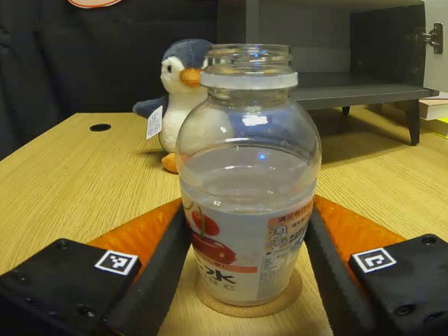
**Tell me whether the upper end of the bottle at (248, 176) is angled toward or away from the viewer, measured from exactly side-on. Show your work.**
Ends: upper (246, 44); lower (248, 305)
Axis, lower to upper (right, down, forward): (-0.02, -0.94, -0.34)
Result: Toward

